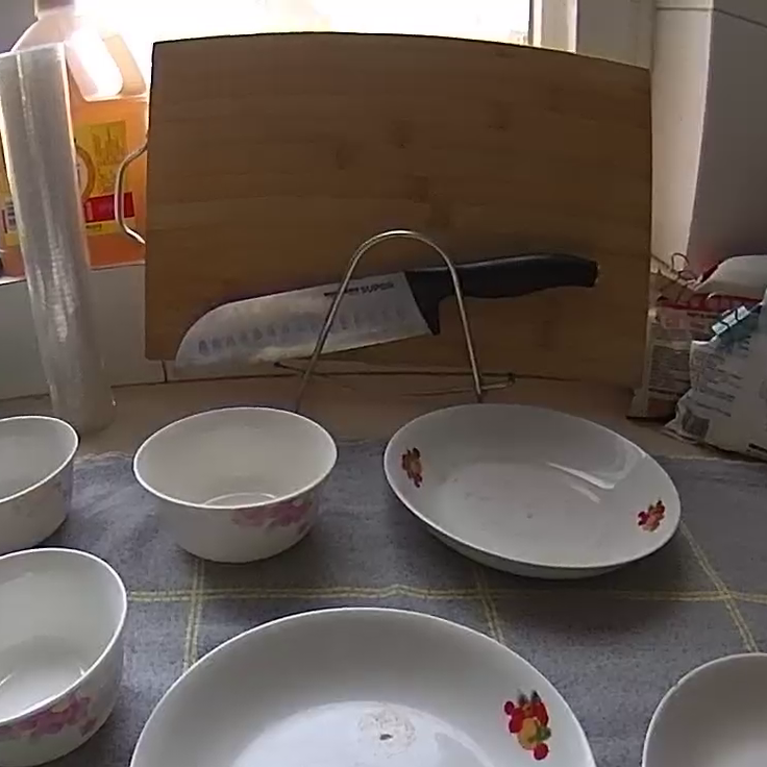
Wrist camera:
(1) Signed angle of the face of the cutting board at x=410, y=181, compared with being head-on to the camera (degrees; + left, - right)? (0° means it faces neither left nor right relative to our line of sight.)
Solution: -3
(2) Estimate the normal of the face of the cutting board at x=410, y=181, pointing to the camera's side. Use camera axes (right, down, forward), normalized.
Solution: [0.01, 0.05, -1.00]
